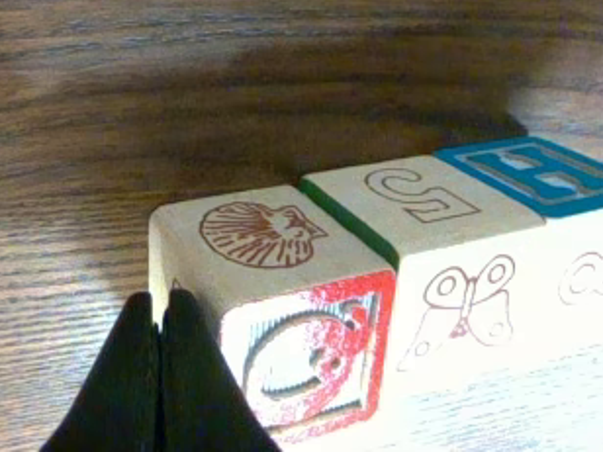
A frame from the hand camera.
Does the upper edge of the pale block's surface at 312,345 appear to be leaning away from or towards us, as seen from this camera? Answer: towards
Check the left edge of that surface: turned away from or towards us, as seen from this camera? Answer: towards
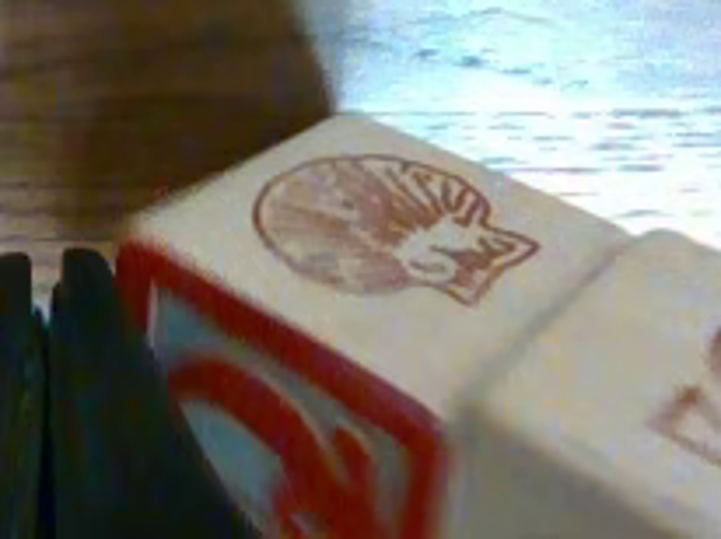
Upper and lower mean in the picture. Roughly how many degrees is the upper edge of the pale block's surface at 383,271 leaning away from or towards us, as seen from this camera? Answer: away by 55°
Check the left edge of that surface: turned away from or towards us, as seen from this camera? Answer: towards
